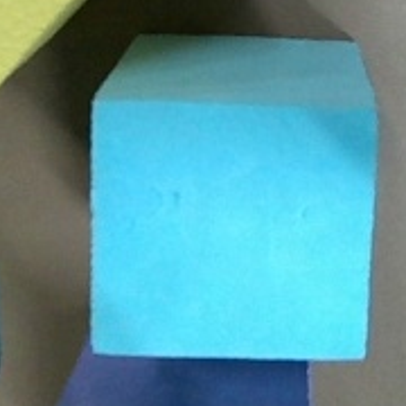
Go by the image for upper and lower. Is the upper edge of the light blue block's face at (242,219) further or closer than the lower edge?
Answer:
Closer.
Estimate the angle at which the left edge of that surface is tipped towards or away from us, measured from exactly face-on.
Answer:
3 degrees away.
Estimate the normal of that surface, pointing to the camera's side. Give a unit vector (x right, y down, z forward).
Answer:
(-0.09, 0.38, -0.92)
